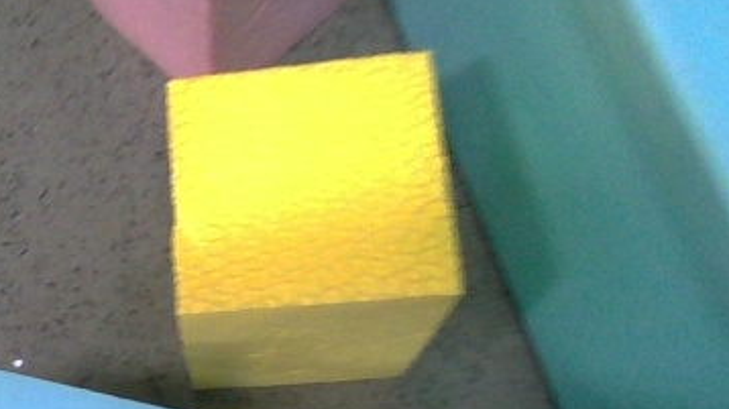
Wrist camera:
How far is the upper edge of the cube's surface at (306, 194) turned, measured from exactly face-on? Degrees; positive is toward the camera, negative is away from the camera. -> -27
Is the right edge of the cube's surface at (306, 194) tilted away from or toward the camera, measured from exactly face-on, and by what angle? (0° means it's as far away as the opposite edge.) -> away by 4 degrees
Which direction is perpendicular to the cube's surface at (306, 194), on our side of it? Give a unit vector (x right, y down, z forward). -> (0.13, -0.43, -0.89)
